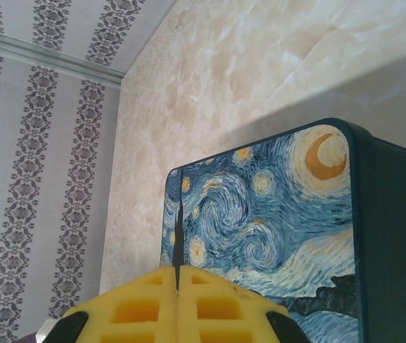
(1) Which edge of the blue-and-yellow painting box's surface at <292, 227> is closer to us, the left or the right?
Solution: The right edge
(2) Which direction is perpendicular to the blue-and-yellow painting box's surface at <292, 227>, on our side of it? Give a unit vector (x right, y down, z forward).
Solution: (-0.84, -0.14, -0.53)
